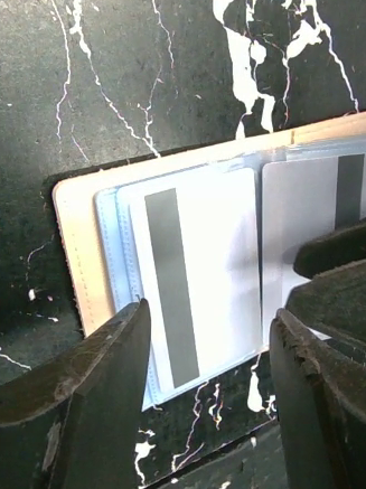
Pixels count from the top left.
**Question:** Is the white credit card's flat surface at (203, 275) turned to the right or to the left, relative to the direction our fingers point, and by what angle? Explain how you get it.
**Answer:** Normal (right, down, forward): x=0.45, y=0.30, z=-0.84
Fingers: x=0.04, y=-0.75, z=0.66
Result: 33 degrees right.

